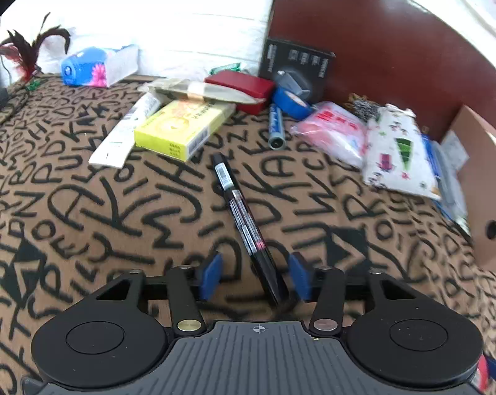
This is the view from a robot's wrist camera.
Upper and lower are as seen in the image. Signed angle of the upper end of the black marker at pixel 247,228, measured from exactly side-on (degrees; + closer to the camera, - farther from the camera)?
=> -28
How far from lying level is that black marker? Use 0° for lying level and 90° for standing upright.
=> 2 degrees
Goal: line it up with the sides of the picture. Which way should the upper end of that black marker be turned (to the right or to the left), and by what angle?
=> Turn it right by 23 degrees
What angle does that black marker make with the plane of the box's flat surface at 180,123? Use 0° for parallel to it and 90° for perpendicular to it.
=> 3 degrees
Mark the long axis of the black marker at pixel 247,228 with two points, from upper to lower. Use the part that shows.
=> 216,153 and 281,303
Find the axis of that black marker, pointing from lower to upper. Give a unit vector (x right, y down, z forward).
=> x=-0.36, y=-0.78, z=0.52
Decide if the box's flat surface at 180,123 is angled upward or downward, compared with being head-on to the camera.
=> Up
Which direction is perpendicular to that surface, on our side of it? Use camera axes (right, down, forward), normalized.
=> x=0.16, y=-0.64, z=-0.75
